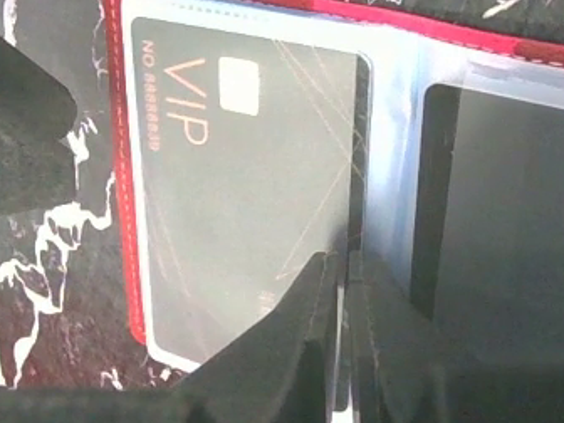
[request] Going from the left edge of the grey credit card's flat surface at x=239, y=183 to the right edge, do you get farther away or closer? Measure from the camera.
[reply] Closer.
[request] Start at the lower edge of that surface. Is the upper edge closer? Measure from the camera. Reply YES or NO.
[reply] YES
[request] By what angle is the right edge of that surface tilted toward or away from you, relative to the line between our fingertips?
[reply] 29 degrees toward.
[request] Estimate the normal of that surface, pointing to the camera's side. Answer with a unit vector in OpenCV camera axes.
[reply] x=-0.54, y=0.37, z=-0.75
